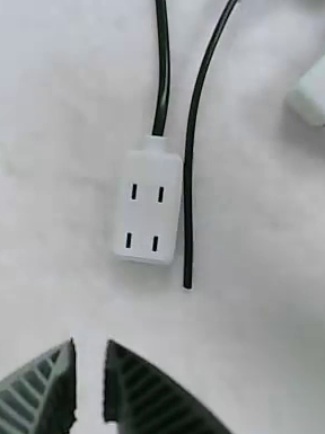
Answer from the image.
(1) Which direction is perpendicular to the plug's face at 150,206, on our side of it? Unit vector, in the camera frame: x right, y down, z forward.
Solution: (0.03, 0.13, -0.99)
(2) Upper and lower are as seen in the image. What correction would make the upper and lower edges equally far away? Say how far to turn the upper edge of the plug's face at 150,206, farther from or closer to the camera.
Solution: Turn it farther from the camera by 7°
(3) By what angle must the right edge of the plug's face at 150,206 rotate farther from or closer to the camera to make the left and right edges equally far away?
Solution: 0°
